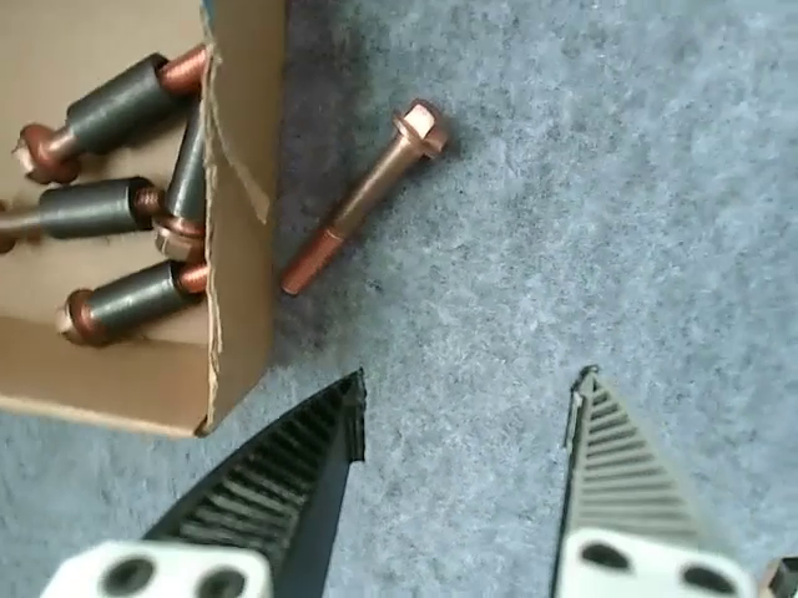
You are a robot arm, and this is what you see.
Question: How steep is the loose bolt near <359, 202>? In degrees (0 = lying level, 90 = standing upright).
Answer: 3°

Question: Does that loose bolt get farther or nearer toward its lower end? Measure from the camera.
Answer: farther

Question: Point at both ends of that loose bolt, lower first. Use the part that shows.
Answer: <283, 291> and <439, 111>

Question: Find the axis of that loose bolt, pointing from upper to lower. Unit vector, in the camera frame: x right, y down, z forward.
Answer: (-0.65, 0.66, 0.37)

